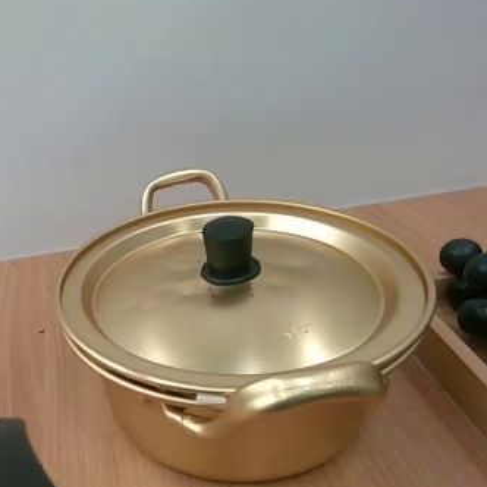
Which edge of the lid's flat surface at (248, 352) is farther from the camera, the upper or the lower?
Upper.
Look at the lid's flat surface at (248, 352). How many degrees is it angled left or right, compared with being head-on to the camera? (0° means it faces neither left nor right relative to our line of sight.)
2 degrees right.
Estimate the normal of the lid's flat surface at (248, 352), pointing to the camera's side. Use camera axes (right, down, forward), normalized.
(-0.01, -0.88, -0.47)
